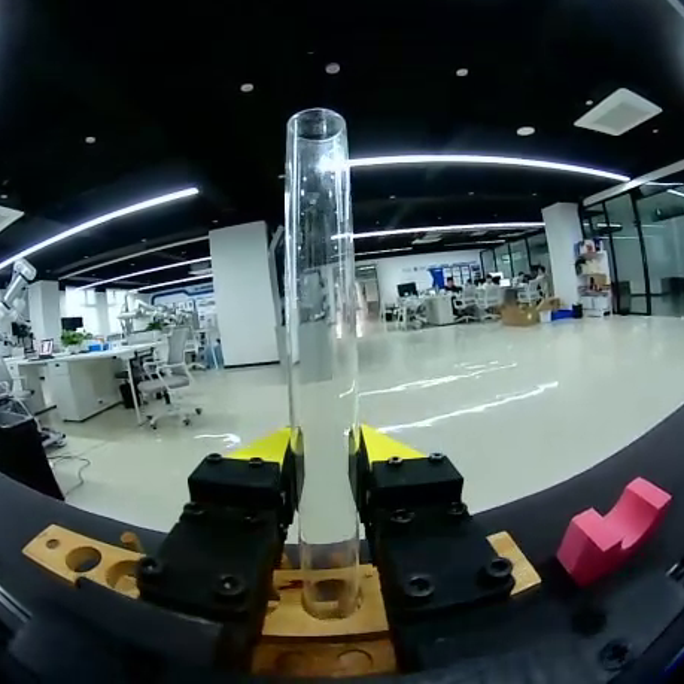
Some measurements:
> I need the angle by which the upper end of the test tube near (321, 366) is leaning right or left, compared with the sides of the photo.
2 degrees left
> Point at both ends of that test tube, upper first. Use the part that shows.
(316, 109) and (334, 617)
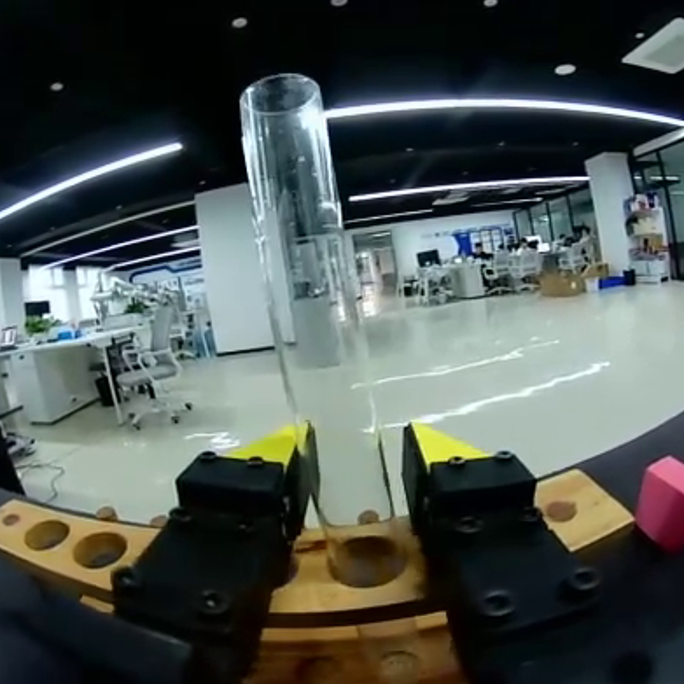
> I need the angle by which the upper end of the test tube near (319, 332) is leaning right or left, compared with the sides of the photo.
11 degrees left
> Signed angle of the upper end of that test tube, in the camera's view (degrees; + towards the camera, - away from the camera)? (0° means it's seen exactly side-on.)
2
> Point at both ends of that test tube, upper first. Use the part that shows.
(277, 75) and (380, 583)
